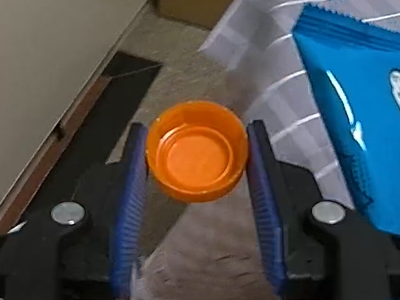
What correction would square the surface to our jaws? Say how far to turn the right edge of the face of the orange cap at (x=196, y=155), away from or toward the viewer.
turn it 2 deg away from the viewer
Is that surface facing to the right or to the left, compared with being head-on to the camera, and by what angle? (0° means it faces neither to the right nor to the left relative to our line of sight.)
0 deg
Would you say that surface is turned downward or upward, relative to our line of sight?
up
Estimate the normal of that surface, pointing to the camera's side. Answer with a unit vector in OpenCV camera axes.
[0.00, -0.32, -0.95]
